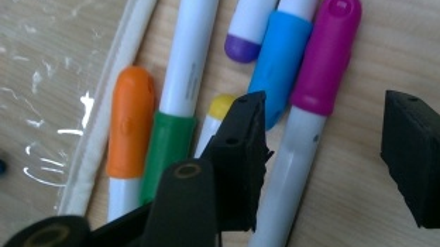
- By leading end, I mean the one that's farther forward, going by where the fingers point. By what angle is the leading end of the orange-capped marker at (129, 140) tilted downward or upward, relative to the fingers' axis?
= Upward by 74°.
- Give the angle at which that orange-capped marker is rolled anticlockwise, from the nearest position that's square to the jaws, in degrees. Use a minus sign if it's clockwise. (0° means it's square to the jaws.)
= -6
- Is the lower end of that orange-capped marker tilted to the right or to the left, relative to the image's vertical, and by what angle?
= To the left by 5°.
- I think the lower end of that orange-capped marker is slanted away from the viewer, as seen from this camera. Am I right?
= Yes.
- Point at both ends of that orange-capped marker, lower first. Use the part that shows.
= (122, 219) and (136, 66)
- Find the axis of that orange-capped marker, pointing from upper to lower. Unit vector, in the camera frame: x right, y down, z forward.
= x=-0.09, y=0.98, z=0.15
